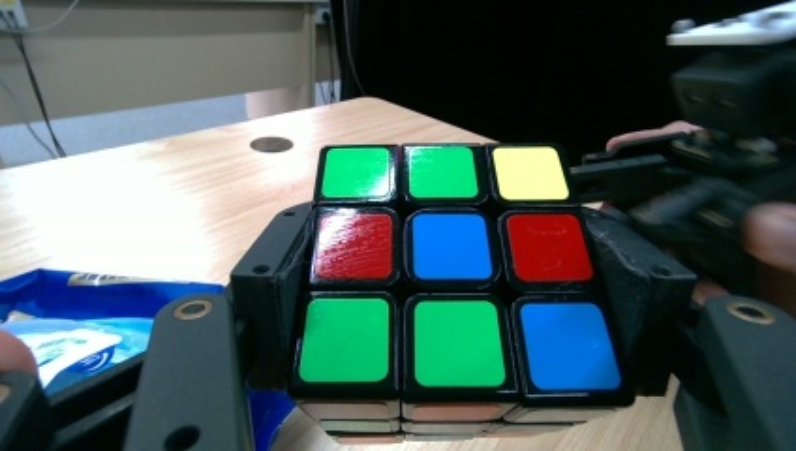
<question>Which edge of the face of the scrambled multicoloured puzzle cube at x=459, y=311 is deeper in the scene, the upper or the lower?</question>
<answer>The upper edge</answer>
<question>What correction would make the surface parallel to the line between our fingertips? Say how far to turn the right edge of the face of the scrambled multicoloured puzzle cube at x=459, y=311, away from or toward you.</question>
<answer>Turn it 1 degree away from me</answer>
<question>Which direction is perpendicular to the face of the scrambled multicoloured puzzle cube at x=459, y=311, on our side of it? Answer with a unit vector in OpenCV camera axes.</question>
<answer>x=-0.02, y=-0.51, z=-0.86</answer>
